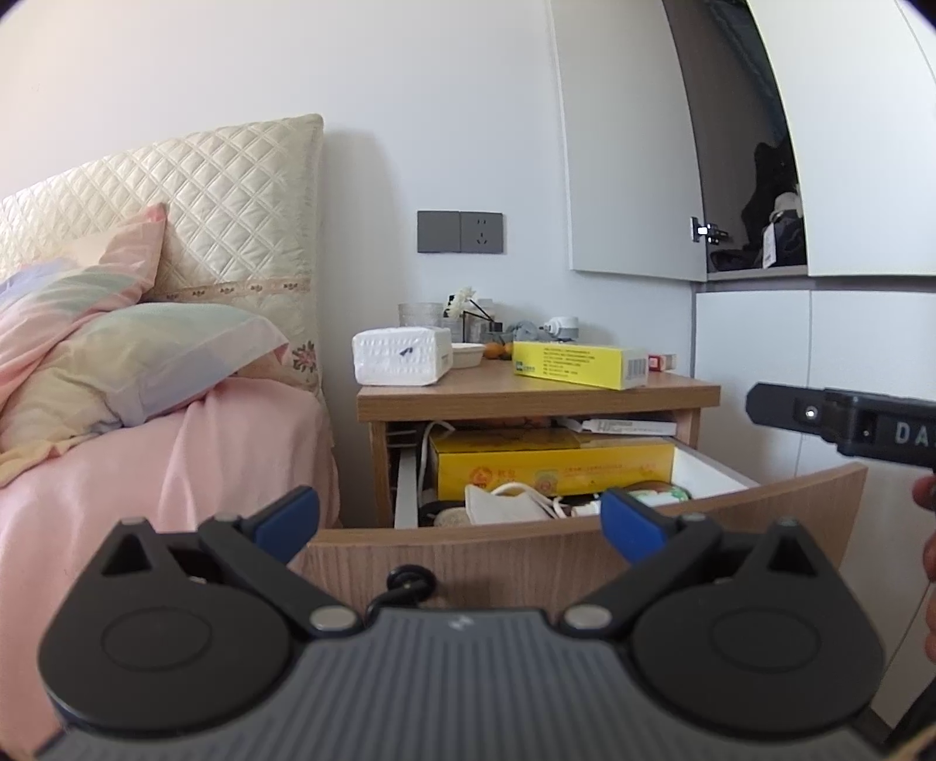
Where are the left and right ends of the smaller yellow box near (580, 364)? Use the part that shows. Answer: (511, 357) and (648, 372)
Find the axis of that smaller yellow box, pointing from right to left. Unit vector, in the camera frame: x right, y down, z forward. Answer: x=-0.61, y=-0.11, z=0.78
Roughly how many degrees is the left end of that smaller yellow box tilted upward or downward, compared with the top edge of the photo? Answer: upward by 6°
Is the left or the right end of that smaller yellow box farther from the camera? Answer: the left end
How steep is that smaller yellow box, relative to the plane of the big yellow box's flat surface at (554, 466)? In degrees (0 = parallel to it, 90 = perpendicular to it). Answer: 65°
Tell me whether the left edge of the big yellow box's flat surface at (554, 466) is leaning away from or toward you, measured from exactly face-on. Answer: toward me
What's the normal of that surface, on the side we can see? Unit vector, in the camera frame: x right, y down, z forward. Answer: x=0.22, y=0.06, z=-0.97
